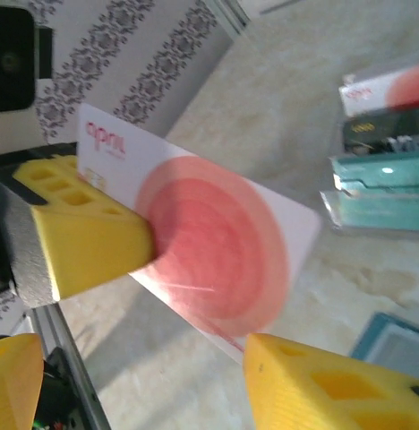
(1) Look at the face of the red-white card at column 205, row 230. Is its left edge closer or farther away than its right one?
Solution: farther away
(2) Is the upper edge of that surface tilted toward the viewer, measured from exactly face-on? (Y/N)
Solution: Y
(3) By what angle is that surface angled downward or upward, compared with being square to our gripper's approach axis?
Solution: upward by 1°
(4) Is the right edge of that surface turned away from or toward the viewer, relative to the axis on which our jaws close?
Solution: toward the viewer
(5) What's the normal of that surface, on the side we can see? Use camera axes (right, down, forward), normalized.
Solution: x=-0.57, y=0.29, z=-0.77
